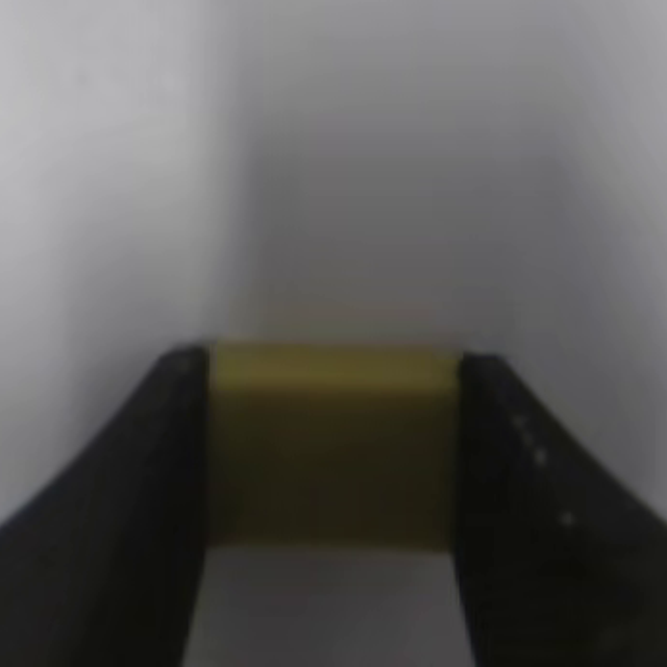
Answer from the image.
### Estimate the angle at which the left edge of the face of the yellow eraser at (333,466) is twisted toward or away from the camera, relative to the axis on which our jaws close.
2° toward the camera

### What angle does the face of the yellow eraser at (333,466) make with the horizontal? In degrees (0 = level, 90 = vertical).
7°

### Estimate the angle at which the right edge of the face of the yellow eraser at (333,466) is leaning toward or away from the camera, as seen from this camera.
3° away from the camera

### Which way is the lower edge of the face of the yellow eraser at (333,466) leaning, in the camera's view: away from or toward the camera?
Away from the camera

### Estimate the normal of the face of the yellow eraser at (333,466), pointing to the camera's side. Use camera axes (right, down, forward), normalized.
(0.05, 0.22, -0.97)

